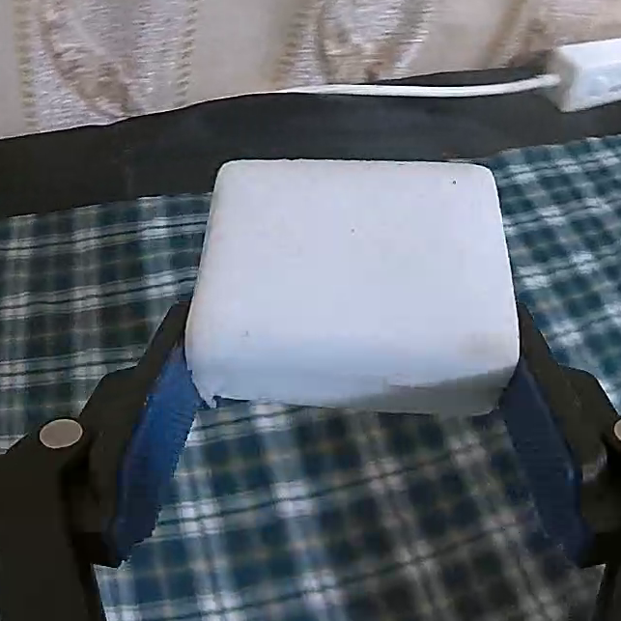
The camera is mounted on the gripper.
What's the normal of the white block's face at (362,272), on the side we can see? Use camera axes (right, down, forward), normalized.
(0.02, -0.42, -0.90)
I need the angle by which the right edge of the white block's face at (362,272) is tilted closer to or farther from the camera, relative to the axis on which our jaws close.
Farther by 4 degrees.
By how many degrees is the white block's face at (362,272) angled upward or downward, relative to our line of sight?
Up by 29 degrees.
